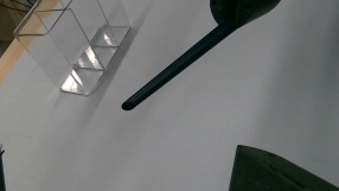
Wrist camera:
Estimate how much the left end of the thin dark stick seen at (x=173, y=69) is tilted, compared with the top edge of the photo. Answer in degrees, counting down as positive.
38
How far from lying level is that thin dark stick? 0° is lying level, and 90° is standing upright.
4°.
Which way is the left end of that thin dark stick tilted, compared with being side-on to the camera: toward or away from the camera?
Toward.
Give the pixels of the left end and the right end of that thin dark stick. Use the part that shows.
(x=123, y=109) and (x=234, y=21)
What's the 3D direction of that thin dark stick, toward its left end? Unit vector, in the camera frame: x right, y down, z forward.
x=-0.72, y=0.59, z=-0.36
